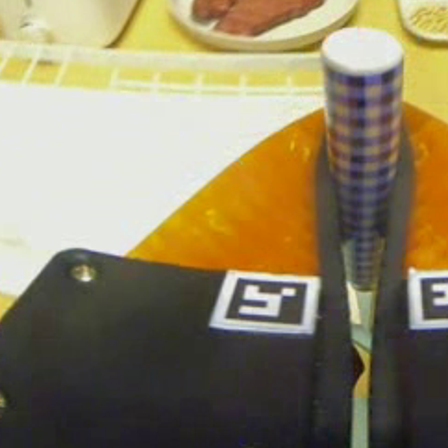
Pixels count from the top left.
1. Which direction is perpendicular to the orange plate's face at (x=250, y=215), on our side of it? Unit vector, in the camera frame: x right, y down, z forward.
x=-0.09, y=-0.73, z=-0.68
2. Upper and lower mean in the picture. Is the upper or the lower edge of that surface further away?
The upper edge
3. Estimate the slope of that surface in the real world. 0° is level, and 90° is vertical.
18 deg
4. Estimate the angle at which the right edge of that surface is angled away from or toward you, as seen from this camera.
6 deg toward me
